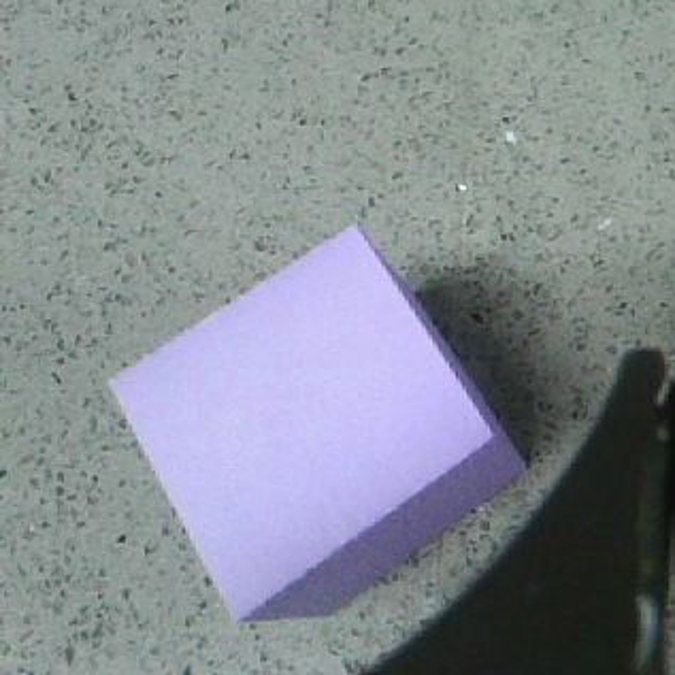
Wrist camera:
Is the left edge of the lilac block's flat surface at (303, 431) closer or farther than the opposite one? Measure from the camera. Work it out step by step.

Normal (right, down, forward): [-0.28, -0.21, -0.94]
Result: Farther

